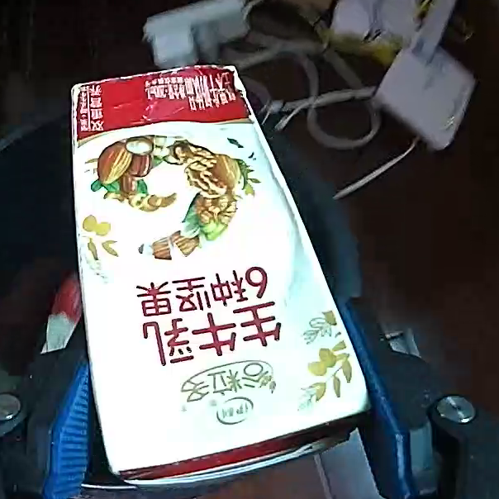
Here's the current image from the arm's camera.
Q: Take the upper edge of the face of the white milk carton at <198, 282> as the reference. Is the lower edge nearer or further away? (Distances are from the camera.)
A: Nearer.
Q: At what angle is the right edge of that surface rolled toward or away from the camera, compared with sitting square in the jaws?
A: 0°.
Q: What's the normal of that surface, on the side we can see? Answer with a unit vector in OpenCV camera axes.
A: [0.04, -0.55, -0.84]
